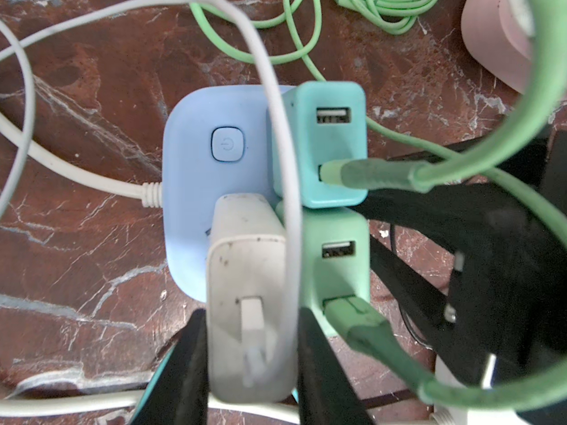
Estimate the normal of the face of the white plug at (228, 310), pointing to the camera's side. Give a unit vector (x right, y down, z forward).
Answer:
(0.25, 0.09, -0.97)
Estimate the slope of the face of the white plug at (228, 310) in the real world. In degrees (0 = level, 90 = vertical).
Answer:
7°.
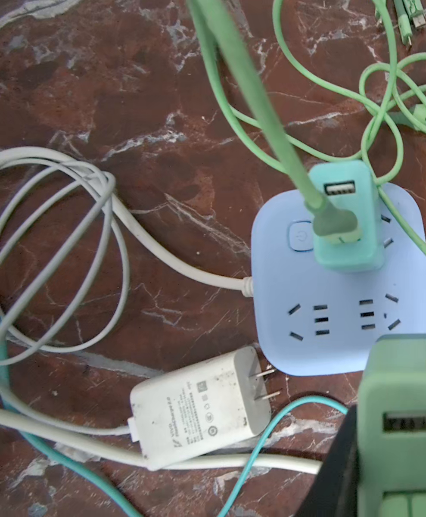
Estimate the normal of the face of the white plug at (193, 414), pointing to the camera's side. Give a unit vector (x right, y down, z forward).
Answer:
(-0.54, -0.06, -0.84)
